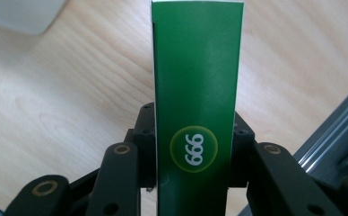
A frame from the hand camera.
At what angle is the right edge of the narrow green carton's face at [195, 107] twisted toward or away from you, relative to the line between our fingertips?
1° away from me

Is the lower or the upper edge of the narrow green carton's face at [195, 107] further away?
the lower edge

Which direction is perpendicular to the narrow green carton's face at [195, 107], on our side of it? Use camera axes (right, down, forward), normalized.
[0.04, 0.25, -0.97]

